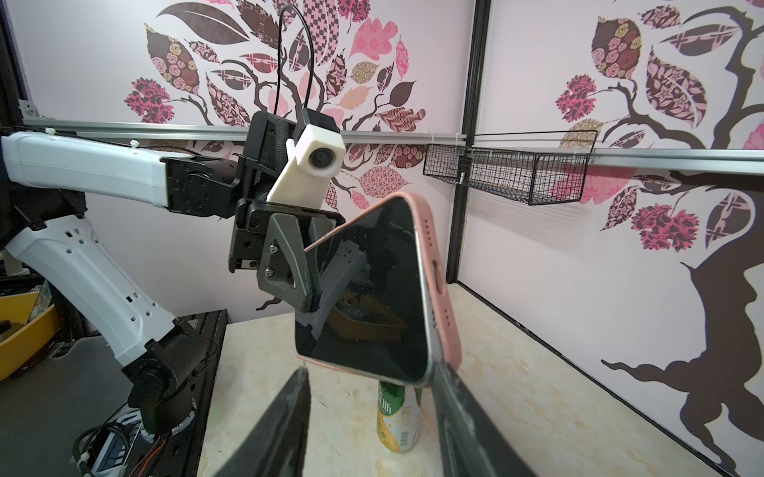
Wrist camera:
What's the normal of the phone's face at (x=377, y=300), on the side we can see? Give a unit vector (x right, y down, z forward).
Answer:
(-0.83, -0.08, -0.55)
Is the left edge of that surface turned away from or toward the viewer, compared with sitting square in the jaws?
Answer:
away
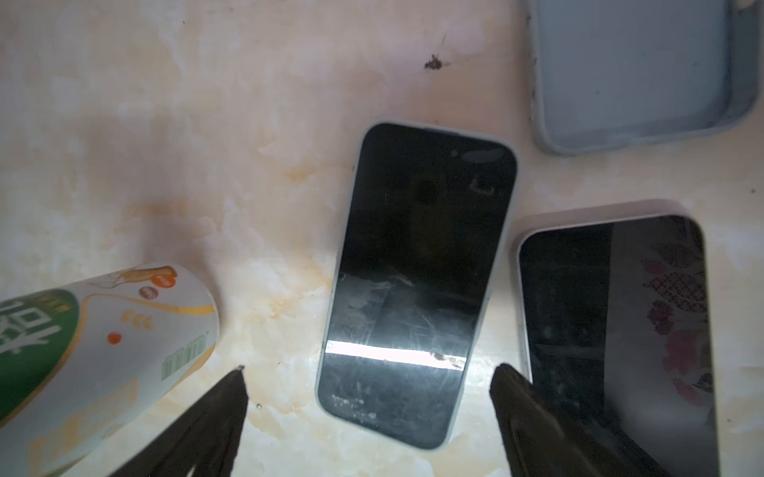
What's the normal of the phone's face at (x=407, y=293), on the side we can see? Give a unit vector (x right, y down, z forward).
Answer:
(-0.16, 0.16, -0.97)
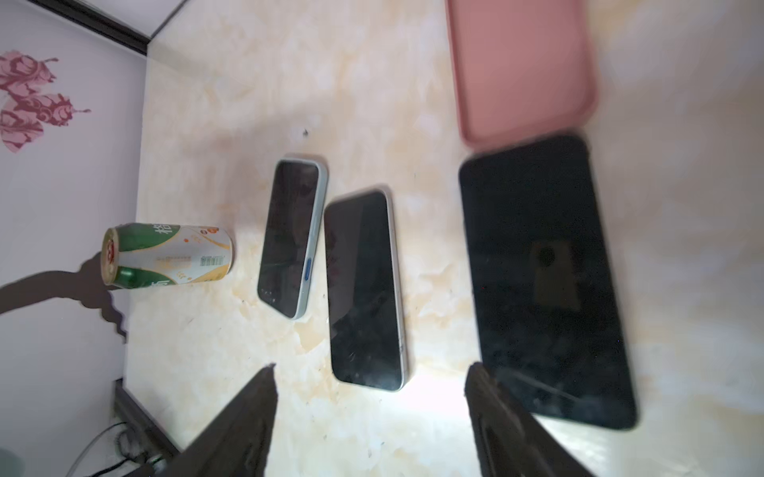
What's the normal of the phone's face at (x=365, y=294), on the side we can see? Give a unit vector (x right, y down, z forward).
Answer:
(-0.53, -0.06, -0.84)
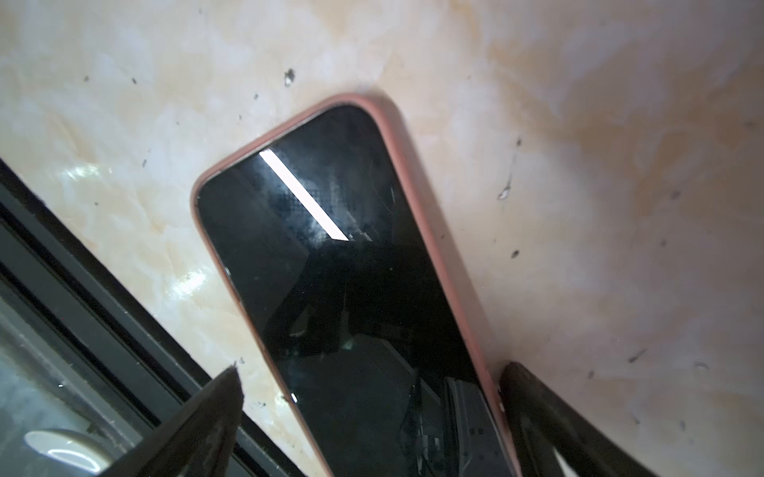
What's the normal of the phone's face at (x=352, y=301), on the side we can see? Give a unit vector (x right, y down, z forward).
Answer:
(-0.17, 0.30, -0.94)
